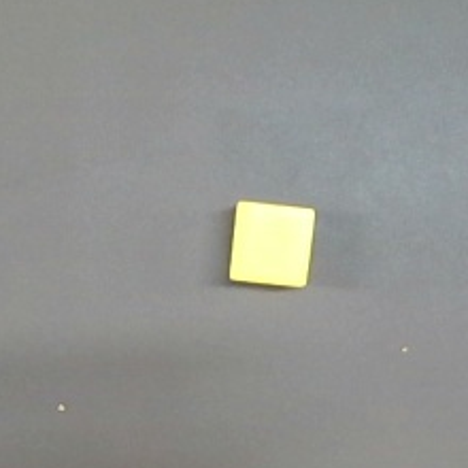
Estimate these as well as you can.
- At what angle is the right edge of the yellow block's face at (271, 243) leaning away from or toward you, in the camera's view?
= 1° toward me.
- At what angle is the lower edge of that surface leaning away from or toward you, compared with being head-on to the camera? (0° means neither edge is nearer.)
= 0°.
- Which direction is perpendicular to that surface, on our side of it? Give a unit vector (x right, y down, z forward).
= (-0.06, -0.01, -1.00)
